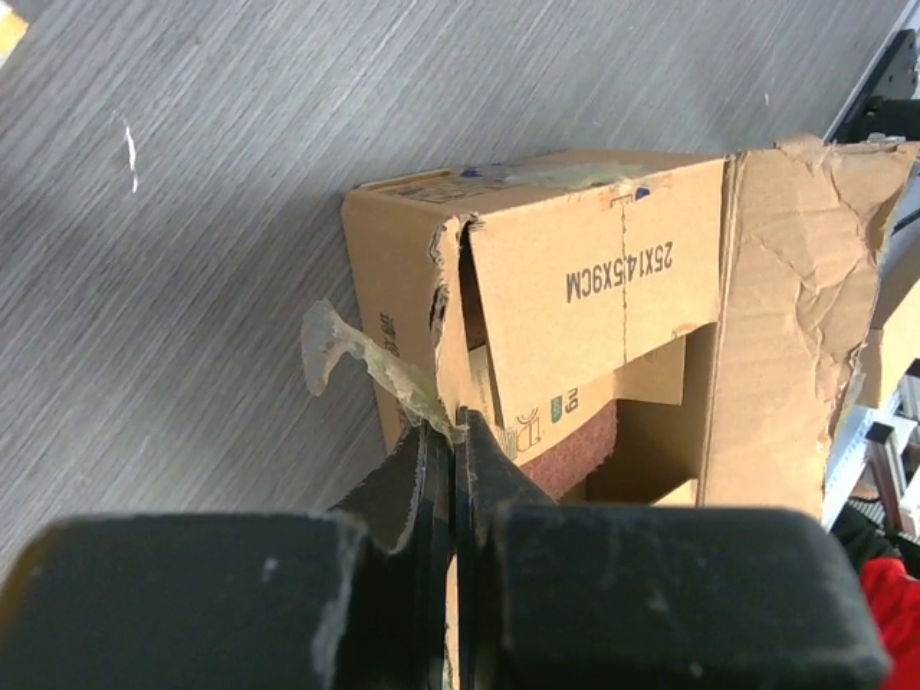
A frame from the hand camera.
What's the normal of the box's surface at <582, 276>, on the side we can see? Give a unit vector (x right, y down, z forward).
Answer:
(0.59, 0.21, -0.78)
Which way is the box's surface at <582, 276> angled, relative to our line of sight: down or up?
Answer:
Down.
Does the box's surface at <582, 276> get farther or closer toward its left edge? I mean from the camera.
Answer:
Closer.
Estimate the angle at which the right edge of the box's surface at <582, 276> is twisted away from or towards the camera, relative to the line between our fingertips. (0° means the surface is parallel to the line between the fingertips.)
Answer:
36 degrees away.
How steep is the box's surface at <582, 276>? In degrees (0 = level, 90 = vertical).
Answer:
4 degrees.
